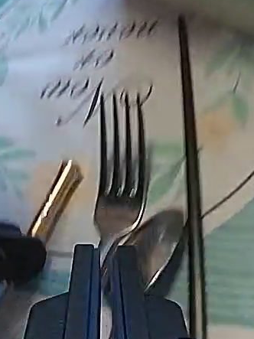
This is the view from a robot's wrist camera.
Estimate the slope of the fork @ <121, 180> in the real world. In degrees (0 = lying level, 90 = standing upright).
2 deg

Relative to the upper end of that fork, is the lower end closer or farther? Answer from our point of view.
closer

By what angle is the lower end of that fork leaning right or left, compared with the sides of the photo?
left by 6 deg

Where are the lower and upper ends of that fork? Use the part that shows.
<112, 266> and <129, 93>

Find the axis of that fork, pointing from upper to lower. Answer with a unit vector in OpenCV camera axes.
[-0.08, 0.86, -0.50]

